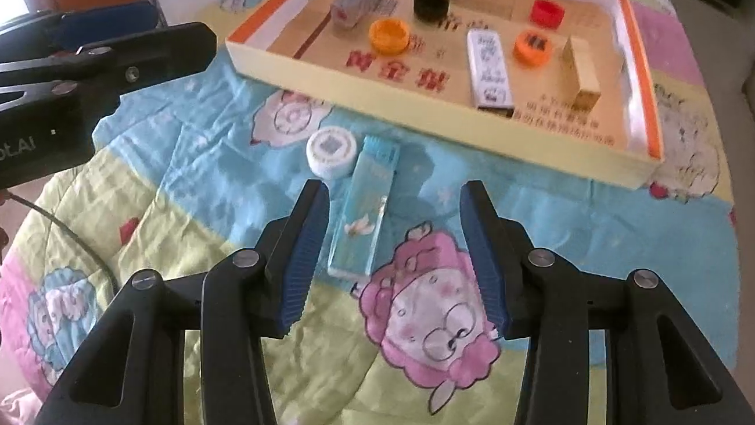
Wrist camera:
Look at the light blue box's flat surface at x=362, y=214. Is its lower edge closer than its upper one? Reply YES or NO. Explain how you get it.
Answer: Normal (right, down, forward): (0.02, -0.39, -0.92)
Result: YES
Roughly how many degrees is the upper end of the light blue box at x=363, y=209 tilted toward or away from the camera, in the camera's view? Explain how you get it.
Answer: Ends: upper x=381, y=138; lower x=346, y=279
Axis, lower to upper (right, down, forward): (0.20, -0.90, 0.39)
Result: 24 deg away.
